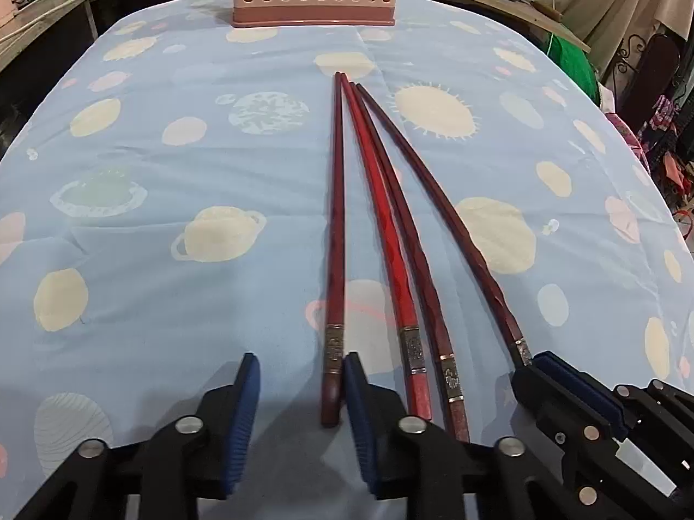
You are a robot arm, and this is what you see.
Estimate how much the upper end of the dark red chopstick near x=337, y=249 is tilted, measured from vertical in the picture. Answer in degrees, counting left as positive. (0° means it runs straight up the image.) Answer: -1
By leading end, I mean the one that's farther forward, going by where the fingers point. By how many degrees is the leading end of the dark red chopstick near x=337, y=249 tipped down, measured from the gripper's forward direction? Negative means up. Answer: -47
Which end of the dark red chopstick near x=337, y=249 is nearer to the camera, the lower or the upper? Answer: lower
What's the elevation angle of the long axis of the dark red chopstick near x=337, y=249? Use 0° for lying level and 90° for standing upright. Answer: 0 deg
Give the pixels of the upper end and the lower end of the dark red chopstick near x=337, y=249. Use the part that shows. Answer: x=336, y=72 and x=329, y=426
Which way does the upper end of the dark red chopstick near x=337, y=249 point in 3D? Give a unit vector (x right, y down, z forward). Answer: [0.01, -0.87, 0.50]
